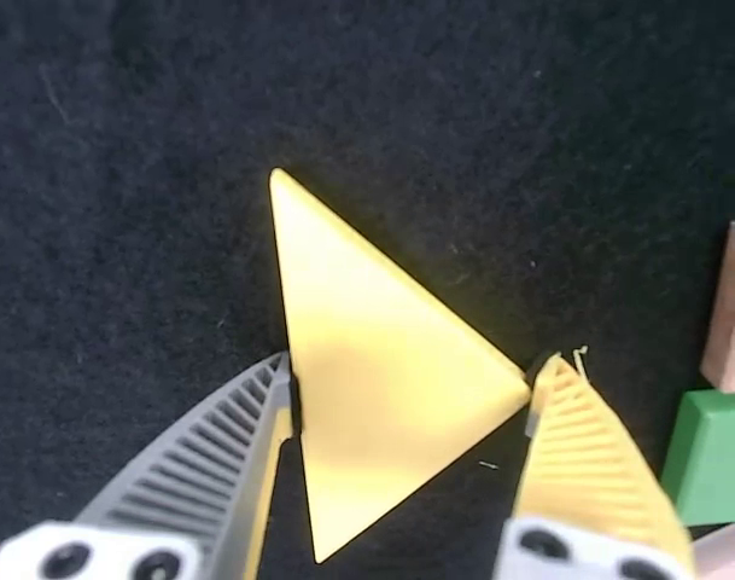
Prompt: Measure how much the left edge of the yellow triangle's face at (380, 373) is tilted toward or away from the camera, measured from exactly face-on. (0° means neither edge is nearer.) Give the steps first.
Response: Normal (right, down, forward): x=-0.02, y=0.42, z=-0.91
Result: 0 deg.

